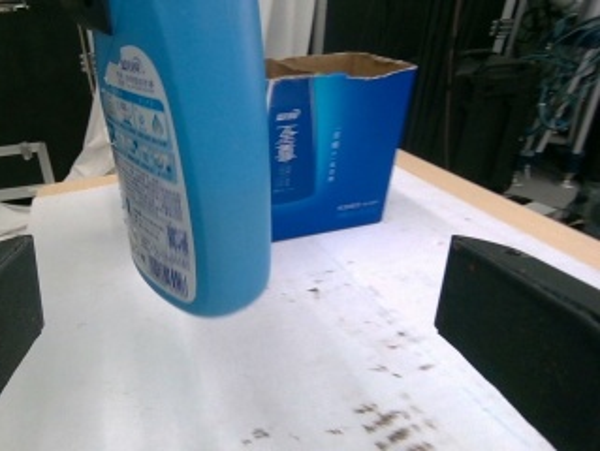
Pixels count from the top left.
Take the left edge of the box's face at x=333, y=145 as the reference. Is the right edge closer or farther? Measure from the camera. Farther.
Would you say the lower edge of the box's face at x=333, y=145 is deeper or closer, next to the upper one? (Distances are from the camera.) Deeper.
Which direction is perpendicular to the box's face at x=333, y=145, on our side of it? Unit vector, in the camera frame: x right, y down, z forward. x=0.43, y=0.50, z=-0.75
